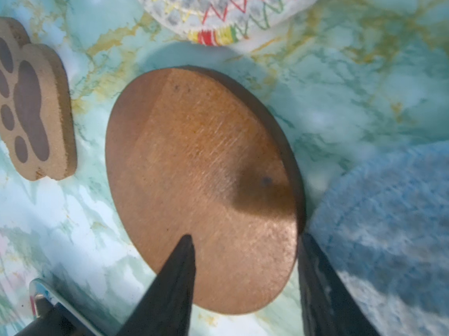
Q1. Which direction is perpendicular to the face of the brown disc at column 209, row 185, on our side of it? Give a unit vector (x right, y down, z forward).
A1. [-0.53, 0.38, -0.75]

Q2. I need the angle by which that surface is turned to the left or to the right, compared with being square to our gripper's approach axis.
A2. To the left by 30 degrees.

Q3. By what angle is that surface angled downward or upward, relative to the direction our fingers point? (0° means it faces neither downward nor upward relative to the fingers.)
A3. Upward by 13 degrees.

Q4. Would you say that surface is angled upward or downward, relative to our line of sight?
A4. Downward.

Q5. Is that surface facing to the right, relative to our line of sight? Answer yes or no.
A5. No.

